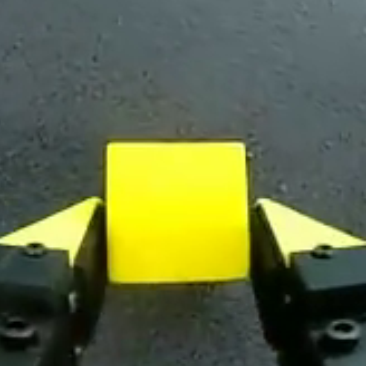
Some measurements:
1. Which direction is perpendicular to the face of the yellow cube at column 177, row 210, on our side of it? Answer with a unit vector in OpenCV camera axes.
x=0.10, y=-0.08, z=-0.99
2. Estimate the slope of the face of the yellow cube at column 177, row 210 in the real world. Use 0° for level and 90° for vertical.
2 degrees
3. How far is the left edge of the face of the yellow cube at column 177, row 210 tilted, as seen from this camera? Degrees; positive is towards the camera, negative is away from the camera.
5
